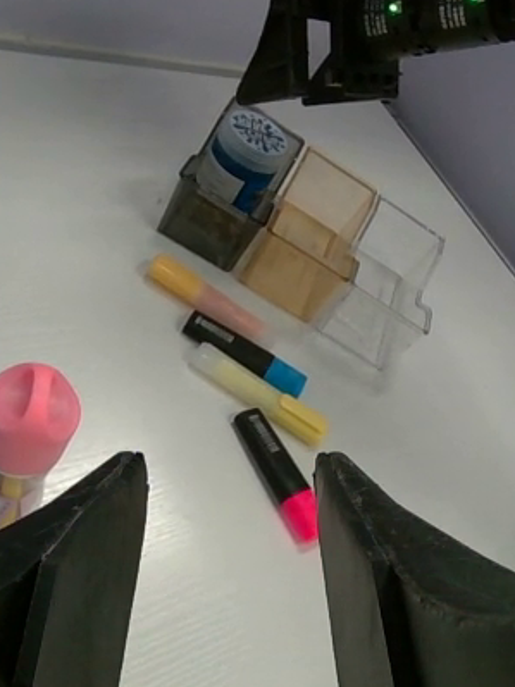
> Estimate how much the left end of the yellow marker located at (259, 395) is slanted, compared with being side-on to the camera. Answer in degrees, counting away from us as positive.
-4
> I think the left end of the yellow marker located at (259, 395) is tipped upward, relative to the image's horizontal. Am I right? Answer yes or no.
Yes.
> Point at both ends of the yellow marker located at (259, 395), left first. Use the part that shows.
(194, 352) and (325, 437)
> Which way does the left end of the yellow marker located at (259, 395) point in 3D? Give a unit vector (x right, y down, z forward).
[-0.84, -0.54, -0.03]
